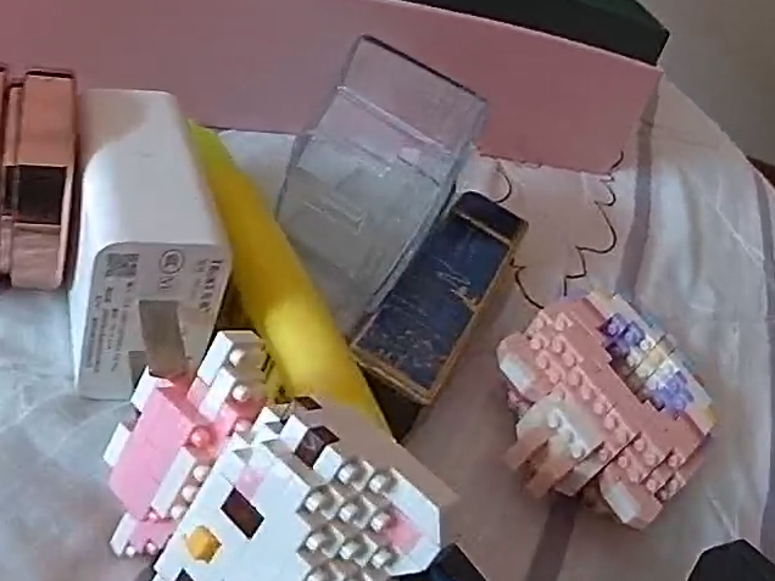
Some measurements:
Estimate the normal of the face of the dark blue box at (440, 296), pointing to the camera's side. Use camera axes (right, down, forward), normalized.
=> (0.39, -0.66, -0.64)
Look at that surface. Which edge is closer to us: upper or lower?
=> Lower
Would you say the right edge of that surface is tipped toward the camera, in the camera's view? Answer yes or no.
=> No
